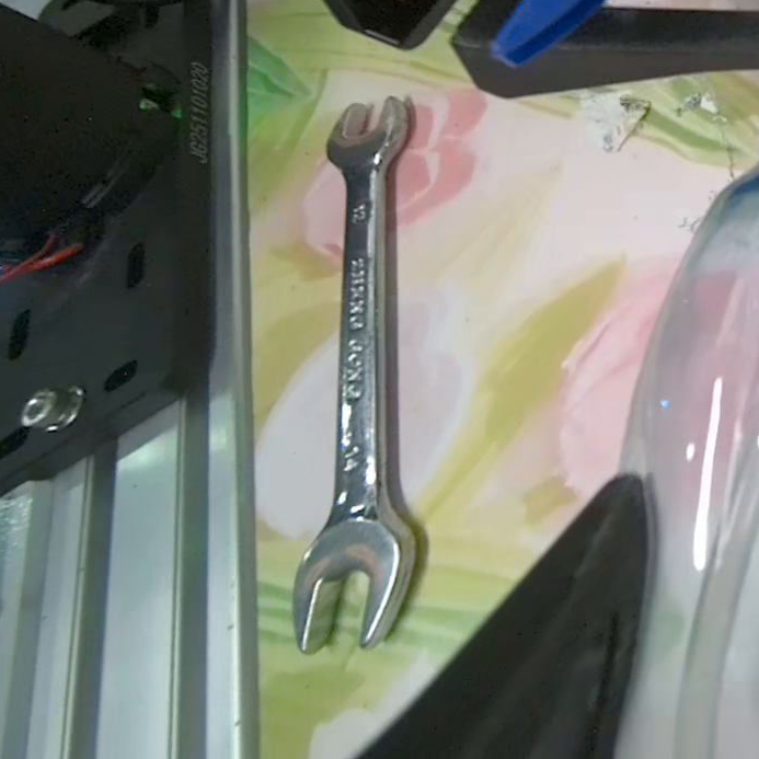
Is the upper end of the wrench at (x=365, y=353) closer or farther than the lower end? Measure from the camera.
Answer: Farther
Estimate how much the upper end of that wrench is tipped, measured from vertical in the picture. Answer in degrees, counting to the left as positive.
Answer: -1
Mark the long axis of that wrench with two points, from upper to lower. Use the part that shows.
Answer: (x=371, y=97) and (x=358, y=650)
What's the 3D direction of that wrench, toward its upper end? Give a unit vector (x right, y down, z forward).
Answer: [-0.07, -0.93, 0.35]
